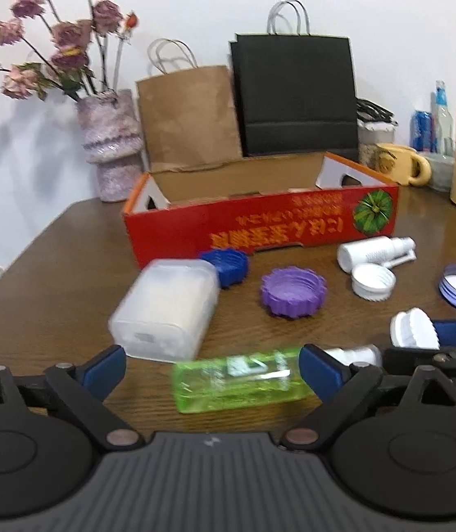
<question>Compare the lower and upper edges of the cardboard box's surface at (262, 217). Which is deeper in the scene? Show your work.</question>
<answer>Normal (right, down, forward): [0.14, 0.52, -0.84]
Result: The lower edge.</answer>
